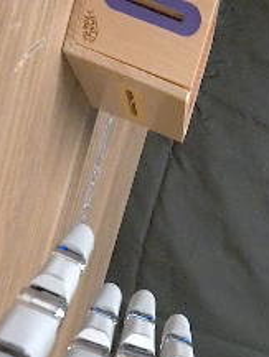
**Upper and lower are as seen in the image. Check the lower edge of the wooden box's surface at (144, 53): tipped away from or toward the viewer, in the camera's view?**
Toward.

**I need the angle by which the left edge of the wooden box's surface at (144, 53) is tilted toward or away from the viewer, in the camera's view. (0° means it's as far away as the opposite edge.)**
Away by 1°.

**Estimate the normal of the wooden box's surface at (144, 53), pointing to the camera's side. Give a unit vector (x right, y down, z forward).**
x=-0.05, y=-0.19, z=-0.98

